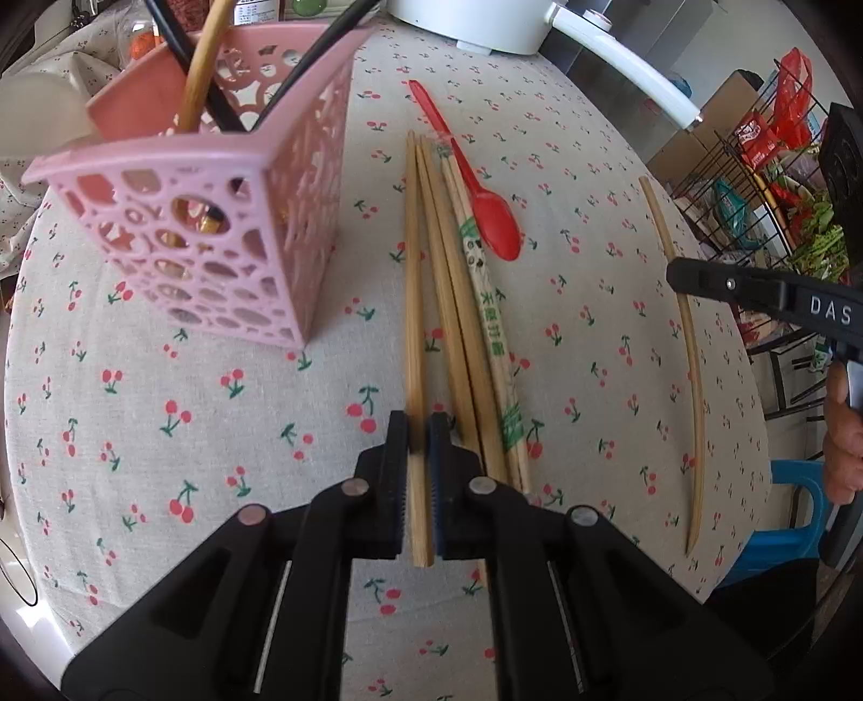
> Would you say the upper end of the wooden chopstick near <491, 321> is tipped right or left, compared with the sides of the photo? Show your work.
Ends: upper <445, 153>; lower <522, 493>
Result: Left.
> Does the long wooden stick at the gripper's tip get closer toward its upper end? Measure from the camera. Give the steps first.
Ends: upper <410, 131>; lower <419, 567>
Axis, lower to upper (right, down, forward): [-0.04, -0.95, 0.31]
Result: No.
